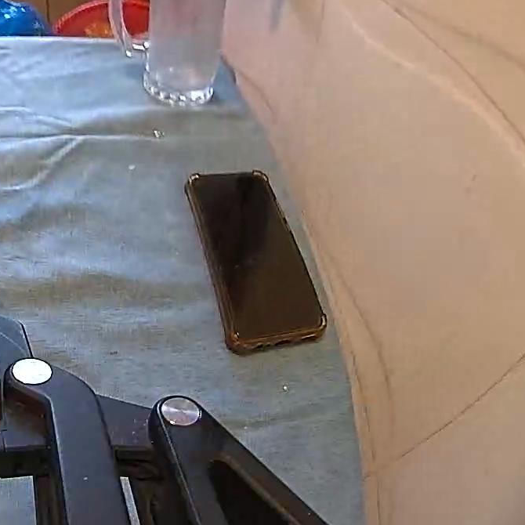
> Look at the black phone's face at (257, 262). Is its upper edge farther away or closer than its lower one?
farther away
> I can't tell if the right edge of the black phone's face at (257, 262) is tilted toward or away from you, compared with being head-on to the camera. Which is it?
away
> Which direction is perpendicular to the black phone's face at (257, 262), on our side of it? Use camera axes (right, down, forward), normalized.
x=0.30, y=-0.61, z=-0.73
